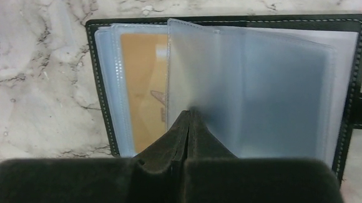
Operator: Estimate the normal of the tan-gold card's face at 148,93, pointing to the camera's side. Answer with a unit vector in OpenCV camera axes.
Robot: x=-0.34, y=0.41, z=-0.85
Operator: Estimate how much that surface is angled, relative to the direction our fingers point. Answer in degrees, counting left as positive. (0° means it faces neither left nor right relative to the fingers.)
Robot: 18
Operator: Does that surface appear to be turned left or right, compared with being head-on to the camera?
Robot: left
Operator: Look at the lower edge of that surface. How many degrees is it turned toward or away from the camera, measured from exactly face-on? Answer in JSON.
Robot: {"direction": "away", "degrees": 25}
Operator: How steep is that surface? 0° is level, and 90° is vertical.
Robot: 0°
